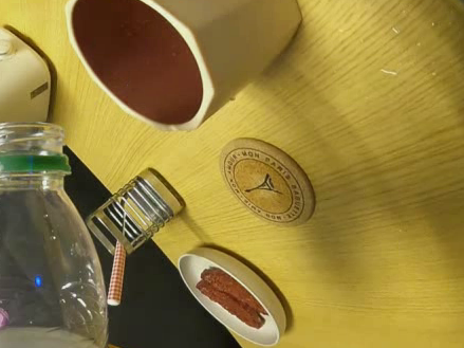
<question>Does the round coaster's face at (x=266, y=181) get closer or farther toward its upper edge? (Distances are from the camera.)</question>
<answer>closer</answer>
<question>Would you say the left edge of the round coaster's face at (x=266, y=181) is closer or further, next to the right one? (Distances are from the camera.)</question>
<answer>further</answer>
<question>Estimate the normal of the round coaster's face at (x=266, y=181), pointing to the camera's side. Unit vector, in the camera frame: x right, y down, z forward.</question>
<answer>x=-0.61, y=0.57, z=-0.56</answer>
